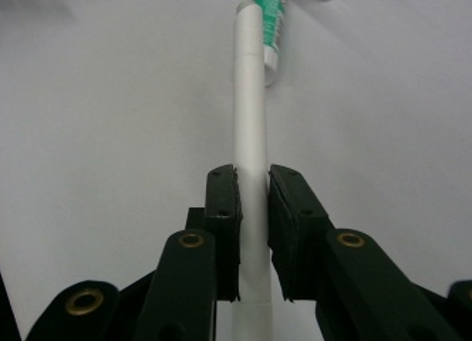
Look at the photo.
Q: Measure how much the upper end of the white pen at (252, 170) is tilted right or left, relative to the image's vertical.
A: Left by 2°
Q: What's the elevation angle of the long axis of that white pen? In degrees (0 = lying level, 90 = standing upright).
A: 11°
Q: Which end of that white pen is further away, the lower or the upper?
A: Upper
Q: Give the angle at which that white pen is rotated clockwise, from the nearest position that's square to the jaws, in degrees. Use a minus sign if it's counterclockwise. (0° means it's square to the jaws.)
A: -1
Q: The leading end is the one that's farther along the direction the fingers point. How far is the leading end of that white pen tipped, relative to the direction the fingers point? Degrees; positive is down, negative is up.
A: -60
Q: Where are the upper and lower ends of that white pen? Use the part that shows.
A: (246, 0) and (258, 340)
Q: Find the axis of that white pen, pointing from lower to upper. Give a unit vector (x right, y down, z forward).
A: [-0.02, -0.98, 0.22]
